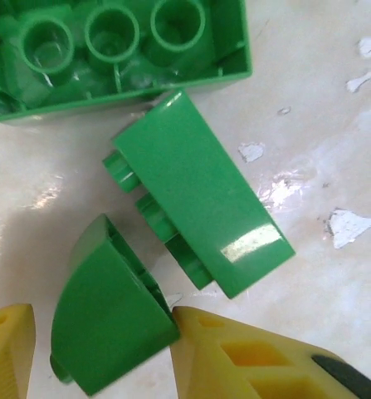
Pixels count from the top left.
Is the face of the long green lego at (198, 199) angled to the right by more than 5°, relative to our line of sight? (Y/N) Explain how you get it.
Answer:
Normal (right, down, forward): [0.27, 0.15, -0.95]
Result: Y
